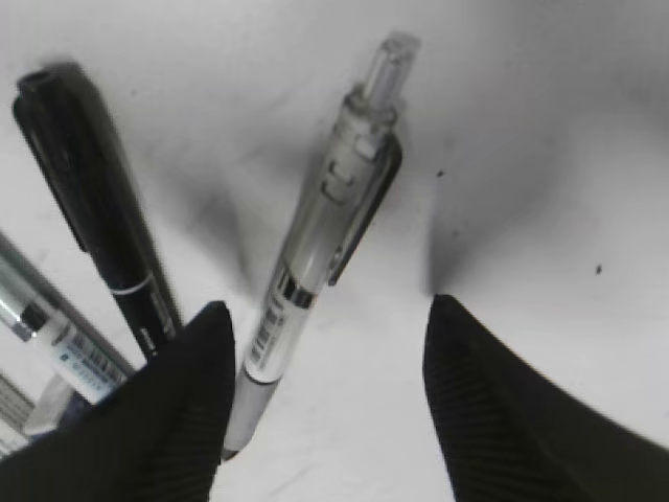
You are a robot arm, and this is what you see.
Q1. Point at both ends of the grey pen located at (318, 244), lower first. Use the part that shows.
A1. (221, 460) and (411, 35)

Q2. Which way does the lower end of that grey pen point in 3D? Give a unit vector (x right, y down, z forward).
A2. x=-0.35, y=0.74, z=0.57

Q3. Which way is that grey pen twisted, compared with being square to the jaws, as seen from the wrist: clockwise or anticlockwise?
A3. clockwise

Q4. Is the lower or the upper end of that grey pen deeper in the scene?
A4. the lower end

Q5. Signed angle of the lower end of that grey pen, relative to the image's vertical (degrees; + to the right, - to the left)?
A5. -24

